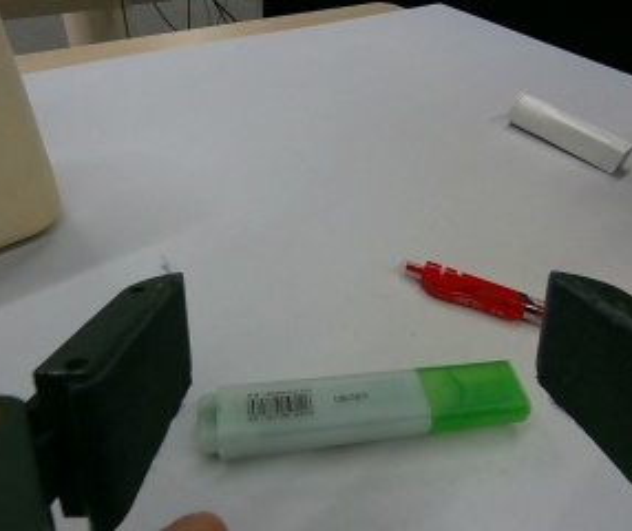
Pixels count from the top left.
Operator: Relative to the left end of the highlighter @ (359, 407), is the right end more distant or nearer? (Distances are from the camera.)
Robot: more distant
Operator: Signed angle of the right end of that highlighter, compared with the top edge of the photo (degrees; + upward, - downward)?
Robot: 7
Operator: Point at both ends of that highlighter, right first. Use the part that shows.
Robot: (525, 386) and (197, 427)
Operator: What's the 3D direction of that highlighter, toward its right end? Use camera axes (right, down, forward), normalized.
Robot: x=0.99, y=-0.07, z=0.14
